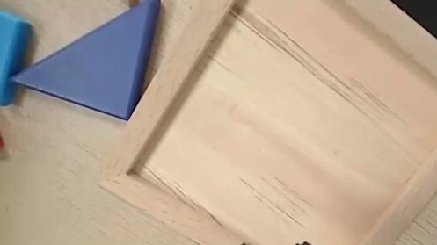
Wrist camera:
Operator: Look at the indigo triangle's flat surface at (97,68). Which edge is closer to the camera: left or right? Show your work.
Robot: Normal (right, down, forward): (-0.09, 0.09, -0.99)
Result: The right edge
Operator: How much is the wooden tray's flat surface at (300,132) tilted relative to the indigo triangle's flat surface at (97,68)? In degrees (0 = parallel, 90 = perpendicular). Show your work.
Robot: Normal (right, down, forward): (-0.13, 0.09, -0.99)
Other normal: (-0.09, 0.09, -0.99)
Result: 2°
